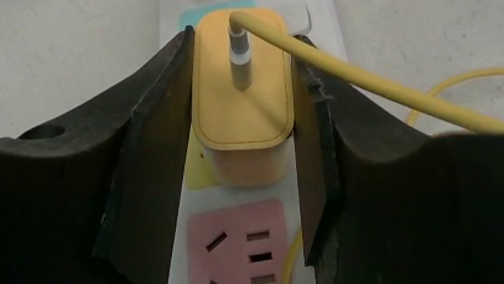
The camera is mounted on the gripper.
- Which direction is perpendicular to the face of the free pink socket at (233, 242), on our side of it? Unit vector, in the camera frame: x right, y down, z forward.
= x=-0.10, y=-0.22, z=-0.97
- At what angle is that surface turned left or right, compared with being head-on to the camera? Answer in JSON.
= {"direction": "left", "degrees": 8}
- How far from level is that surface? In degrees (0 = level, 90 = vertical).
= 9°
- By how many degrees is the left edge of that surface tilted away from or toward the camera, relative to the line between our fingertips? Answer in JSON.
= {"direction": "away", "degrees": 5}
